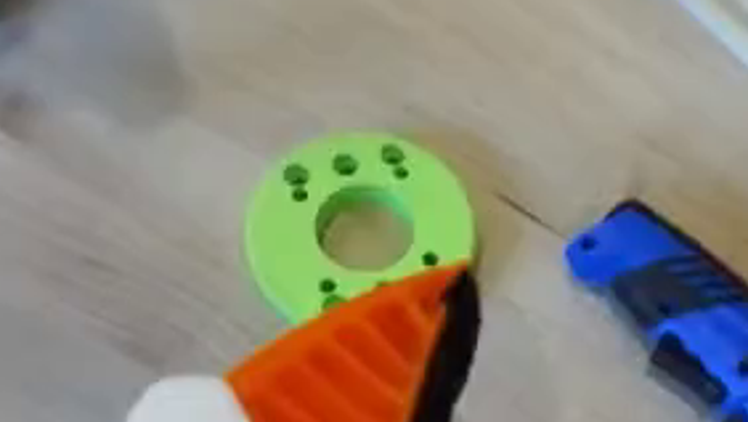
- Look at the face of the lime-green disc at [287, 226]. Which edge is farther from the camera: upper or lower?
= upper
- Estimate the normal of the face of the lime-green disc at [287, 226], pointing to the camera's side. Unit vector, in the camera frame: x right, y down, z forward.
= (-0.01, -0.42, -0.91)
